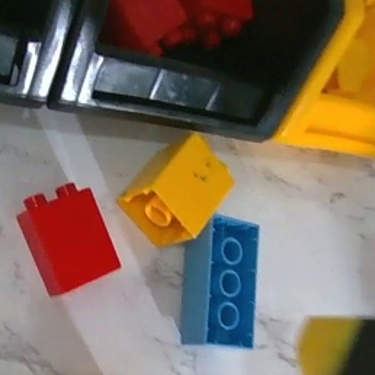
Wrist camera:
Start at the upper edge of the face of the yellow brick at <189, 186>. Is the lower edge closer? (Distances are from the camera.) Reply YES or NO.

YES

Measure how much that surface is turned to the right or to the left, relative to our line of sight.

Right by 38 deg

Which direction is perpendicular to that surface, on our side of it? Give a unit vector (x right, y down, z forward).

x=0.60, y=-0.22, z=-0.77

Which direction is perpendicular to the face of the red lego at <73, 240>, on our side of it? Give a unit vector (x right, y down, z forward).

x=0.57, y=-0.23, z=-0.79

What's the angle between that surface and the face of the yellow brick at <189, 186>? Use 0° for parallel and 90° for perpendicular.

2 deg

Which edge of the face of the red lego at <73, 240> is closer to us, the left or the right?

Left

